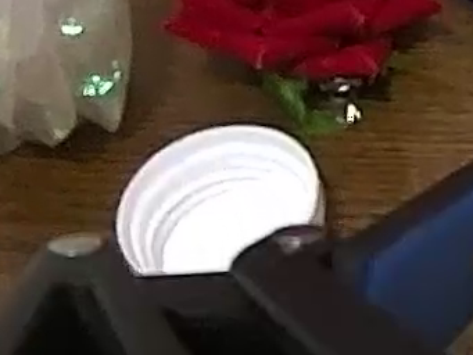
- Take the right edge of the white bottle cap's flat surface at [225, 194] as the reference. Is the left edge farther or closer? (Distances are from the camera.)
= Farther
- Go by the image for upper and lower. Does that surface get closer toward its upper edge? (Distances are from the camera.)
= No
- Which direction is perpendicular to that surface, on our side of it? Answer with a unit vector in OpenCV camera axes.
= [-0.29, -0.67, -0.68]
